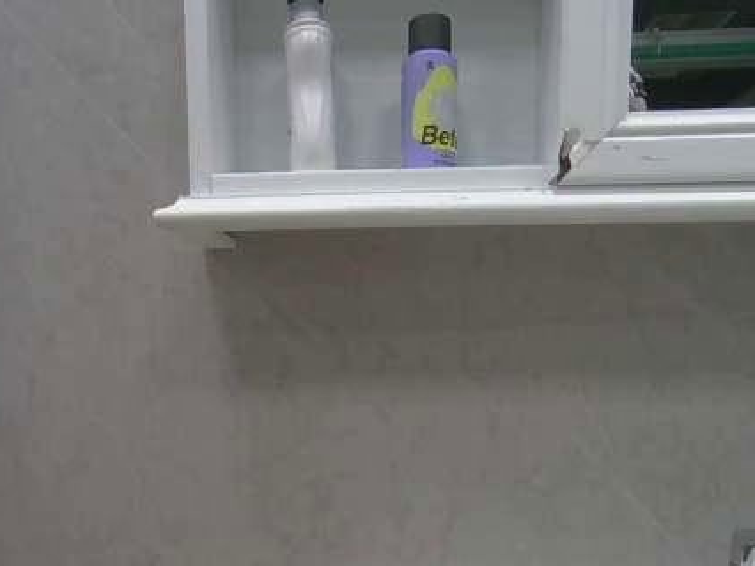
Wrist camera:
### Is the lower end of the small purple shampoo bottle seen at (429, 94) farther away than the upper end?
no

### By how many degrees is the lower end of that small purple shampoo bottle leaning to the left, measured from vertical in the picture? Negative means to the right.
0

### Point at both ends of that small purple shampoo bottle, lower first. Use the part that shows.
(429, 167) and (430, 14)

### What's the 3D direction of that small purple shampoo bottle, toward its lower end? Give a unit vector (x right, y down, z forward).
(0.00, 0.97, -0.23)

